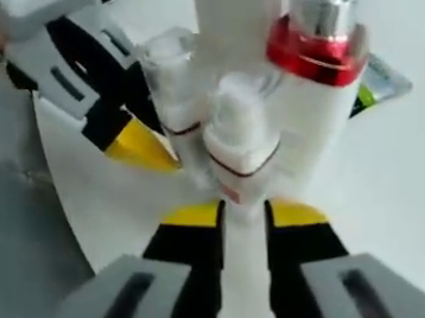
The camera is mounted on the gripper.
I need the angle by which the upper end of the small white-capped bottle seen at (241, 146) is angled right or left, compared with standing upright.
2 degrees right

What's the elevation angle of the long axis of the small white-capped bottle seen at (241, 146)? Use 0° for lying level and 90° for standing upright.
81 degrees

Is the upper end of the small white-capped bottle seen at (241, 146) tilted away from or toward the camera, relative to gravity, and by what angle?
9 degrees away

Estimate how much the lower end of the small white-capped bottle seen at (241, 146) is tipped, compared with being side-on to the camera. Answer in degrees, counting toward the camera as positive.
-52

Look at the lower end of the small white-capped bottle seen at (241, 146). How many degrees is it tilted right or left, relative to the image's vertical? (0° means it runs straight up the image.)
4 degrees right

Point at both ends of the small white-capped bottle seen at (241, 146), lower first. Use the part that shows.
(247, 219) and (236, 72)

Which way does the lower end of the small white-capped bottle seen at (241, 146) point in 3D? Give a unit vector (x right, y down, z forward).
(0.13, 0.65, 0.75)

